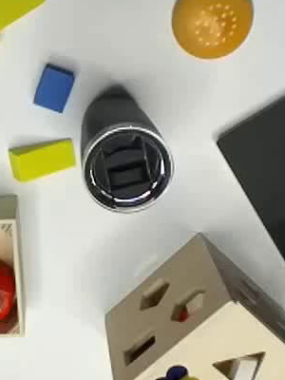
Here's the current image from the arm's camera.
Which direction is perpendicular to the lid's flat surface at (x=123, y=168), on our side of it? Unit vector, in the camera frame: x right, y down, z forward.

(0.15, 0.28, -0.95)

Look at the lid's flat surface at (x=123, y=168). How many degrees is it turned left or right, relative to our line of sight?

7 deg right

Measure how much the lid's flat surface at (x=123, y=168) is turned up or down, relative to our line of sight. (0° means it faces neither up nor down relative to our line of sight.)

15 deg down

